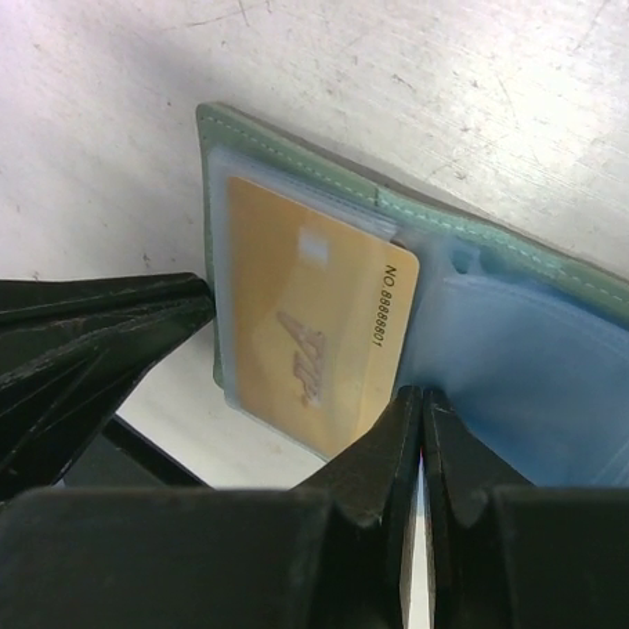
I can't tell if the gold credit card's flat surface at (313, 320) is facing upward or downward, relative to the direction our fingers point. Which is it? upward
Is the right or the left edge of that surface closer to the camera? the right edge
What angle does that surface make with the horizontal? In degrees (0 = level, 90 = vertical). 4 deg
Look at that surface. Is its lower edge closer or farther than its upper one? farther
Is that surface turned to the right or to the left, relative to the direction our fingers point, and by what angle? 26 deg to the left
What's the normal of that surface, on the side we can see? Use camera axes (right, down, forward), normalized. (-0.57, 0.45, -0.68)
